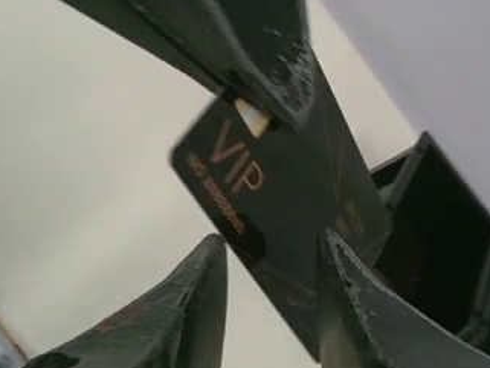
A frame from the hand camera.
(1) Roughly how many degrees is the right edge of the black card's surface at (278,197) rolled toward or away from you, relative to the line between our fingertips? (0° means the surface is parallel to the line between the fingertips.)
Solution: 49° away.
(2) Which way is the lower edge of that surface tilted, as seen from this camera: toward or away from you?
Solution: Away.
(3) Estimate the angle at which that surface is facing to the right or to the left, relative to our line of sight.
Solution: 49° right.
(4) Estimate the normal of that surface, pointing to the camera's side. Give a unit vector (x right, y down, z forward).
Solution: (0.72, 0.11, -0.69)
